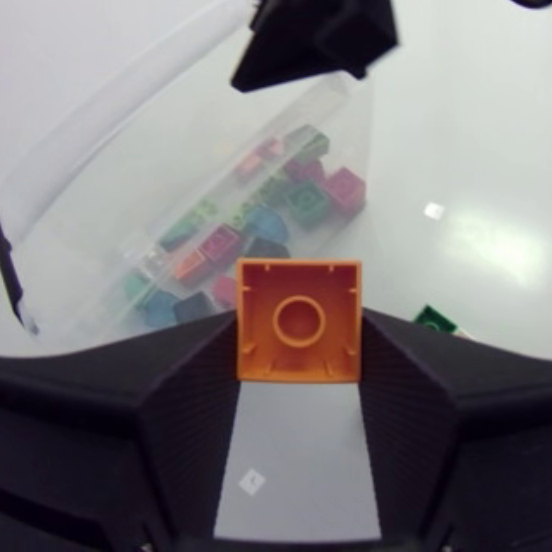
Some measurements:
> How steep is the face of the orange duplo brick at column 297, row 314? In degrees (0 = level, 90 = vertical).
28°
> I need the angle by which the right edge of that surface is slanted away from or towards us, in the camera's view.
2° towards us
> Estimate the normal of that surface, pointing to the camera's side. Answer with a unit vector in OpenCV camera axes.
x=-0.09, y=0.00, z=-1.00
